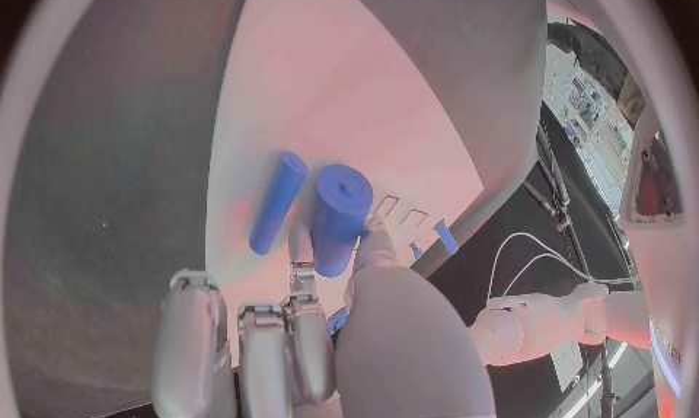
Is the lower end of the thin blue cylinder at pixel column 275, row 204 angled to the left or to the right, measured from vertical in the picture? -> to the left
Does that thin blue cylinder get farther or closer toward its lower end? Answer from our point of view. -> farther
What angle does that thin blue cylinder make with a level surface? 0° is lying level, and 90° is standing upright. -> 1 degree
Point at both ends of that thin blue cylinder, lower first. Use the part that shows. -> column 255, row 253 and column 297, row 156
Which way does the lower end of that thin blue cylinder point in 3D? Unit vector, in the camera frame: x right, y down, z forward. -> x=-0.61, y=0.70, z=0.38
